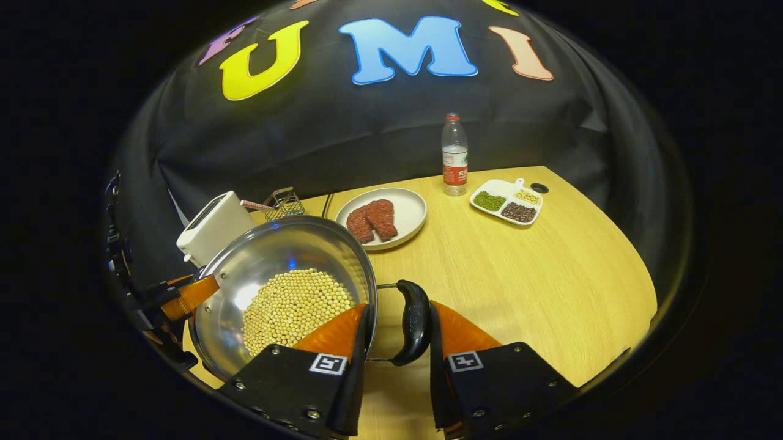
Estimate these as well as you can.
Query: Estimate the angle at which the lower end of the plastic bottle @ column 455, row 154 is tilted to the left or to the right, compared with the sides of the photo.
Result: Right by 2°
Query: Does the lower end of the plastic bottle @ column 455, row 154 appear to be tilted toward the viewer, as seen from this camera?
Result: No
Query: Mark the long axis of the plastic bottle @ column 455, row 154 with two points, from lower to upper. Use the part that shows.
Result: column 454, row 195 and column 452, row 113
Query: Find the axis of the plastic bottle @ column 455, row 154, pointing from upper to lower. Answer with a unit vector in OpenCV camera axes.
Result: x=0.11, y=0.87, z=0.48
